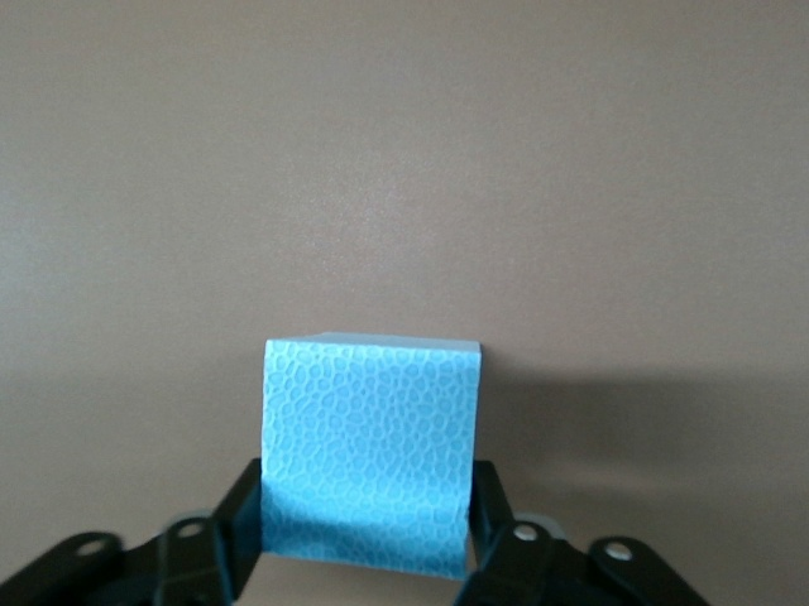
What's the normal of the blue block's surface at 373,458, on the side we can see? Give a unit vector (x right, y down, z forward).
(-0.13, -0.02, -0.99)
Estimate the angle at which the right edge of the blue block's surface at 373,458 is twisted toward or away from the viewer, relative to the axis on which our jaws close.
7° toward
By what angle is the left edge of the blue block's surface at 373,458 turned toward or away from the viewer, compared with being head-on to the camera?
11° away
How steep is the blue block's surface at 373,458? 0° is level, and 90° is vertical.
2°
